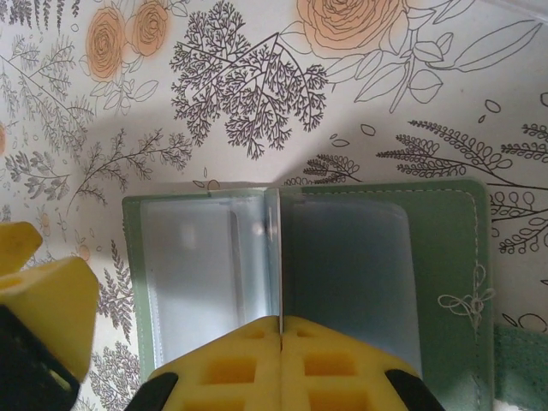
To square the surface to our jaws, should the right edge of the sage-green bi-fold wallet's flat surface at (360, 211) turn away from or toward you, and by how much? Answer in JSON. {"turn": "away", "degrees": 33}
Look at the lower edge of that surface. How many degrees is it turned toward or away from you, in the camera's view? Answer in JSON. {"direction": "away", "degrees": 6}
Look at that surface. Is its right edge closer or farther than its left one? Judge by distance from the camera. closer
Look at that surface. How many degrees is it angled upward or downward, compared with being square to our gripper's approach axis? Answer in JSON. {"direction": "up", "degrees": 20}
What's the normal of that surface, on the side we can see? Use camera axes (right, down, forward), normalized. [-0.55, 0.08, -0.83]
